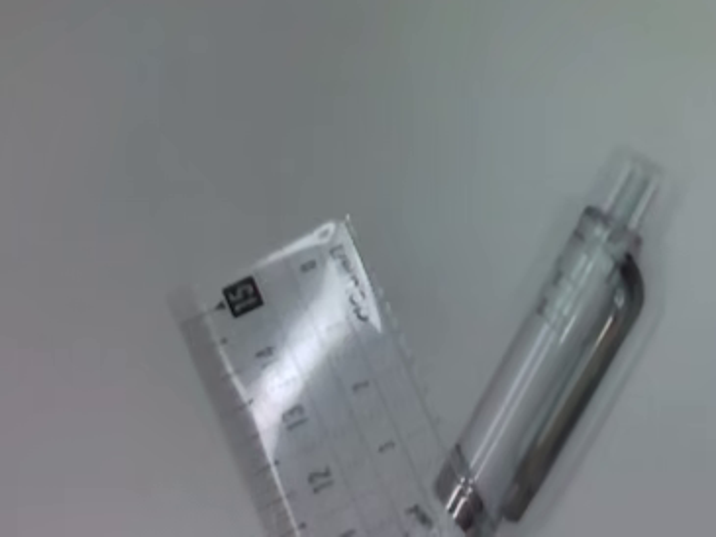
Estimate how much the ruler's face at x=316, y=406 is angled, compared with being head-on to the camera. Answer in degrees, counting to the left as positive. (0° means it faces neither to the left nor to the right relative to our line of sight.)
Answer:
19
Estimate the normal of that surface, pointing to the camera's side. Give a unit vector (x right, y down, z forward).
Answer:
x=-0.29, y=-0.16, z=-0.94
